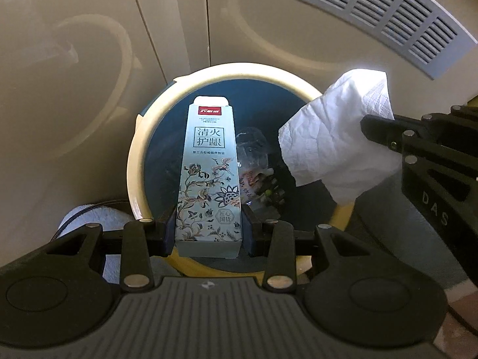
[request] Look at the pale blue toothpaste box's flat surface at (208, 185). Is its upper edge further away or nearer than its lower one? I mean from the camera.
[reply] further away
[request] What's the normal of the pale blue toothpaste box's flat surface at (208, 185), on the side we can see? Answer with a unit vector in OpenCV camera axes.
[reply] x=0.11, y=-0.61, z=-0.79
